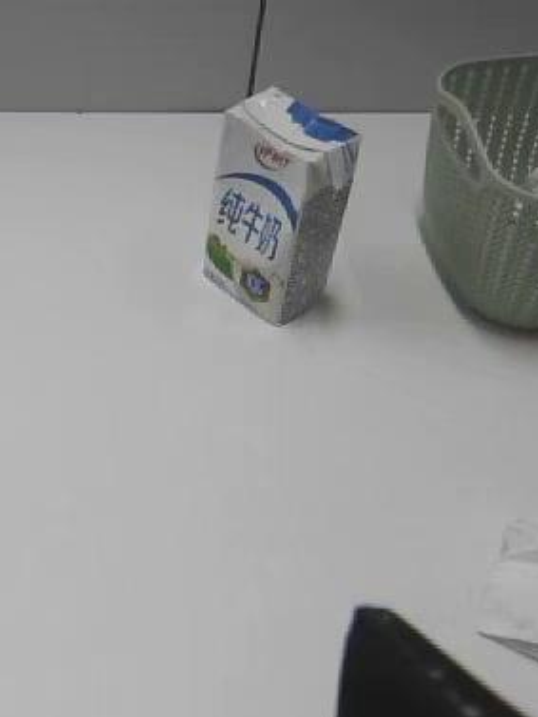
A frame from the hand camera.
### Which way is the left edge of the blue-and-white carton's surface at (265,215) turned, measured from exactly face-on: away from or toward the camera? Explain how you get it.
Normal (right, down, forward): (-0.72, 0.33, -0.61)
Result: away

